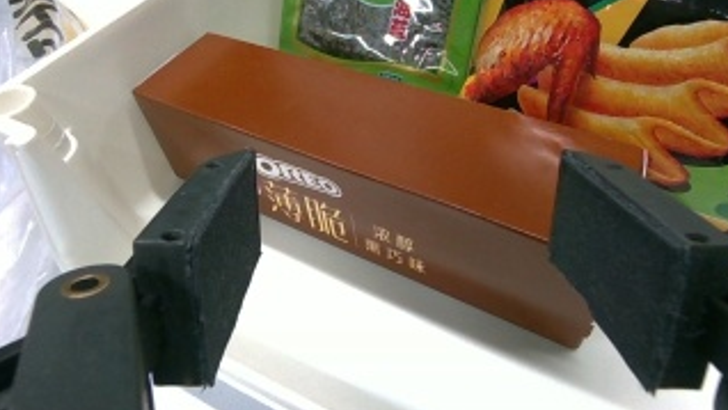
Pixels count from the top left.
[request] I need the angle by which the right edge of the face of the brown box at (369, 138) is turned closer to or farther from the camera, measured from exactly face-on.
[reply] closer by 6 deg
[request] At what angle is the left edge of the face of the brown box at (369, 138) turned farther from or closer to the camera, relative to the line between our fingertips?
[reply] farther by 5 deg
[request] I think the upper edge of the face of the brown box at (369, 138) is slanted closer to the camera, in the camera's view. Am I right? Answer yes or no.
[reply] no
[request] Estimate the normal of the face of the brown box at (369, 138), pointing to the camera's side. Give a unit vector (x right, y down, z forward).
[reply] (-0.08, -0.62, -0.78)
